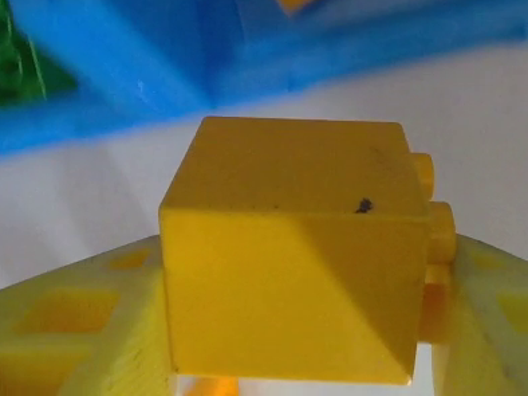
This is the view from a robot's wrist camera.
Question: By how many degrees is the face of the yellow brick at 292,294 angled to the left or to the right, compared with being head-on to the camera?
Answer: to the left by 2°

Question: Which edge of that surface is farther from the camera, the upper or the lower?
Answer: the lower edge

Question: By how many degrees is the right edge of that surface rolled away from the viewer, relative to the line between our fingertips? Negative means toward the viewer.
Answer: -1

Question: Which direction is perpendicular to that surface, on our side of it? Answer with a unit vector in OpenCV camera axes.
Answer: [-0.08, 0.53, -0.85]

